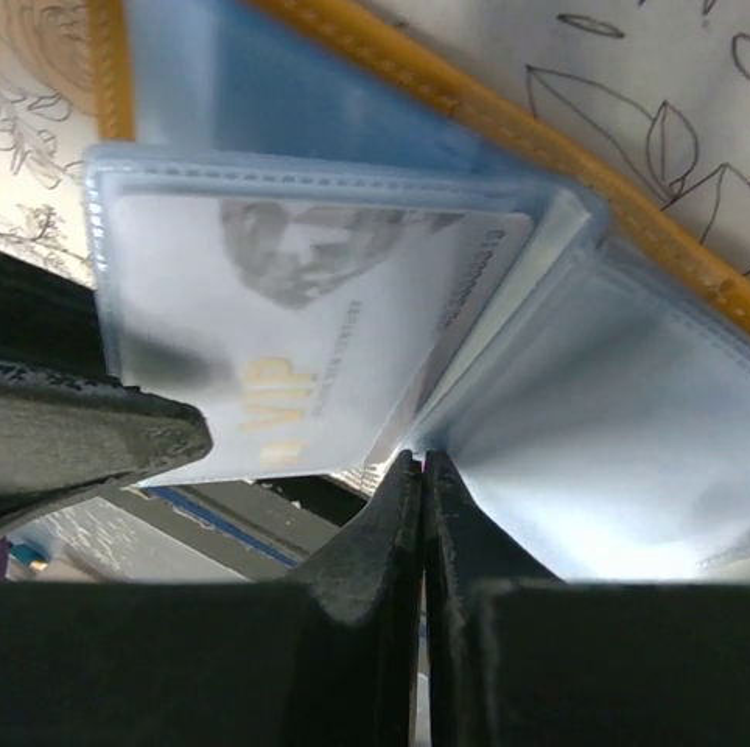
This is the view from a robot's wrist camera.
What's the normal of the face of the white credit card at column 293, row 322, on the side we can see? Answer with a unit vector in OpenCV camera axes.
[0.18, 0.84, -0.51]
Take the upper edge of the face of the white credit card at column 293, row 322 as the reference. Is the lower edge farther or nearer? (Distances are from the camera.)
farther
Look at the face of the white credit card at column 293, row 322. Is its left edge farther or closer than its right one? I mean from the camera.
closer
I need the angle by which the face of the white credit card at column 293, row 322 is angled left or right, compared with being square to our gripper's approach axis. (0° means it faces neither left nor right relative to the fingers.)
13 deg right
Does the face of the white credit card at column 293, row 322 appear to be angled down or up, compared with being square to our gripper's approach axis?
down
